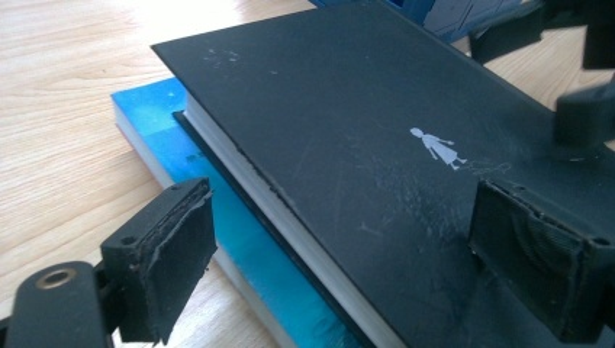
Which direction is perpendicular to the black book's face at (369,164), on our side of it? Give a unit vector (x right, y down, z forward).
[0.14, -0.57, -0.81]
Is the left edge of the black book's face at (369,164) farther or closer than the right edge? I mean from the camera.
closer
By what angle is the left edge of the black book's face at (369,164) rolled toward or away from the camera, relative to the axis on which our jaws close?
toward the camera by 8°
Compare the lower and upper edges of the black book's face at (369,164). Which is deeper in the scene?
the upper edge
